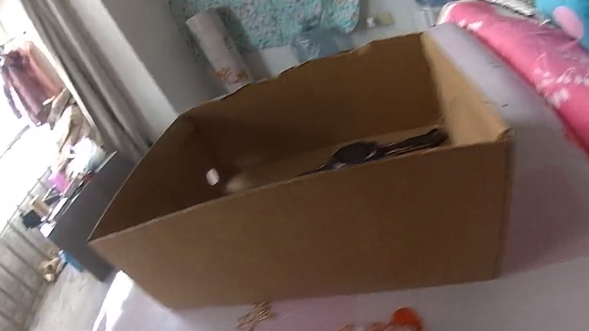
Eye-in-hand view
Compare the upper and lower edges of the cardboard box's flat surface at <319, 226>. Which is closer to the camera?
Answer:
Upper.
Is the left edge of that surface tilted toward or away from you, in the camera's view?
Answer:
Away.
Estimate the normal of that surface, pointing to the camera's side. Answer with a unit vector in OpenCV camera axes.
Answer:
(-0.15, 0.60, -0.79)
